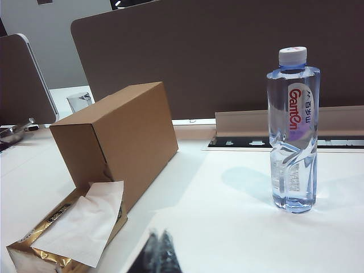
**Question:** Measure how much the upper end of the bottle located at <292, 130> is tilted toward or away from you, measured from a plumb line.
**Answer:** Toward by 2 degrees

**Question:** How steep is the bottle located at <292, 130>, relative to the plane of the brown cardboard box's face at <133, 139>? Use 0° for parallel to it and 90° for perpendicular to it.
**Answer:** 1 degree

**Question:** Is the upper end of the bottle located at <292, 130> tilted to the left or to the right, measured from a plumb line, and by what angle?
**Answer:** Right by 1 degree

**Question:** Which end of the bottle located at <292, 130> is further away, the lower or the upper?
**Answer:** Lower

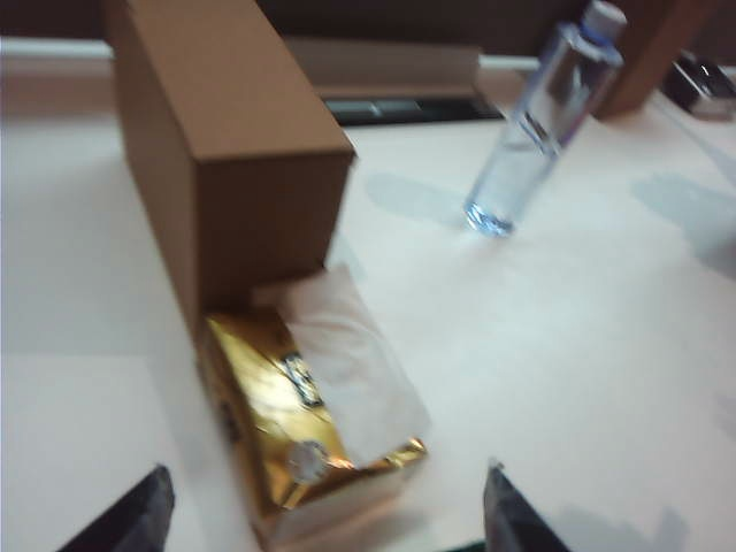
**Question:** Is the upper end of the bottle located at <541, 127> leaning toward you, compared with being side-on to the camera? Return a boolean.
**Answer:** True

